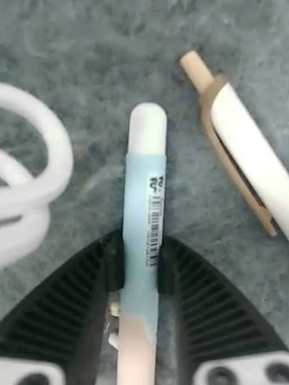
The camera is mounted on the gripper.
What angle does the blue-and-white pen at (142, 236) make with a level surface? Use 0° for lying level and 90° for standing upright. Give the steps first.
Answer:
Ends: upper (148, 103); lower (134, 384)
Axis, lower to upper (right, down, forward): x=0.05, y=-1.00, z=-0.05
Up: x=-0.10, y=0.13, z=-0.99
Result: 5°
